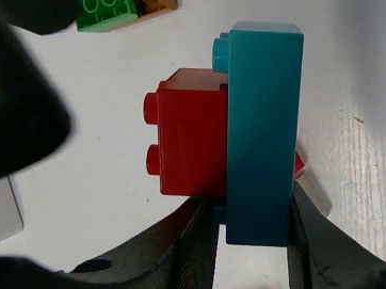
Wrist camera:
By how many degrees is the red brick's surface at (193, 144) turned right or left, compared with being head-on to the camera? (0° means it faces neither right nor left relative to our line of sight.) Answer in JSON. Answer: {"direction": "left", "degrees": 9}
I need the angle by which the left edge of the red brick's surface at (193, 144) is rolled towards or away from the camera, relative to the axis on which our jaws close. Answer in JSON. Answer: {"direction": "towards", "degrees": 2}
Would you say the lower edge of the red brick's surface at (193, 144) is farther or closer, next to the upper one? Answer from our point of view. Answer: Farther.
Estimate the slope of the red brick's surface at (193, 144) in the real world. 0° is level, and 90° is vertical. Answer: 25°.
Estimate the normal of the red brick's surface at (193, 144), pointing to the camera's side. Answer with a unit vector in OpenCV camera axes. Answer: [-0.15, 0.30, -0.94]
